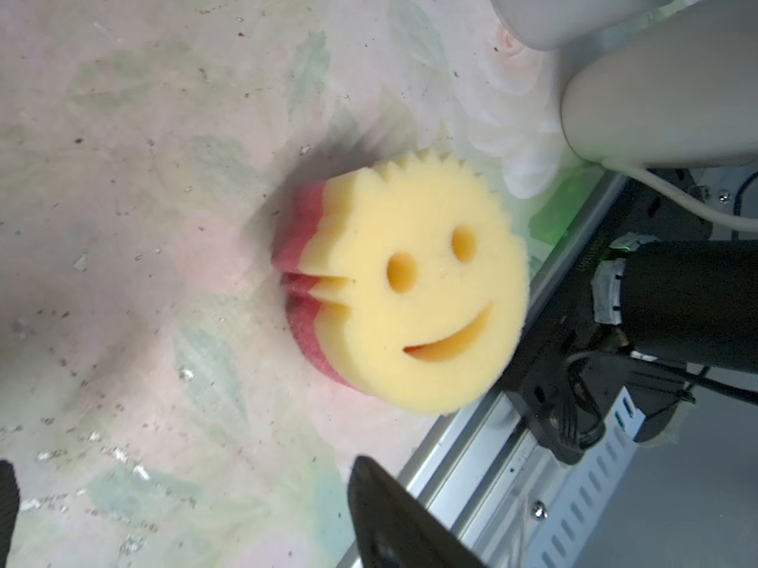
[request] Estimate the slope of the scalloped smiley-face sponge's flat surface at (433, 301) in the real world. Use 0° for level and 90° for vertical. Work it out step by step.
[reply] Normal (right, down, forward): [0.69, 0.06, -0.73]
Up: [0.69, 0.07, -0.72]
Result: 1 deg
